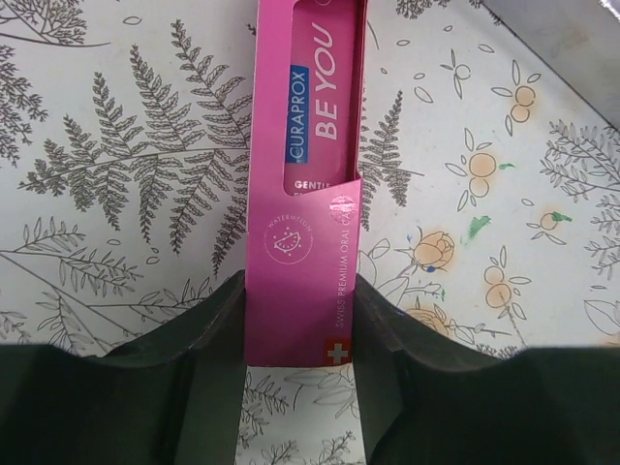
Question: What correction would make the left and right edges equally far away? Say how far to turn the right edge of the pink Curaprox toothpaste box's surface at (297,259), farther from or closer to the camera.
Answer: turn it closer to the camera by 4°

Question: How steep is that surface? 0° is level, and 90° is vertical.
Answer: 2°

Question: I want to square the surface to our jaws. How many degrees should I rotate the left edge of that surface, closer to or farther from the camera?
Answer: turn it farther from the camera by 5°

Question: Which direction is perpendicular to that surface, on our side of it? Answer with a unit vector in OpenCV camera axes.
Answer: x=0.11, y=0.06, z=-0.99

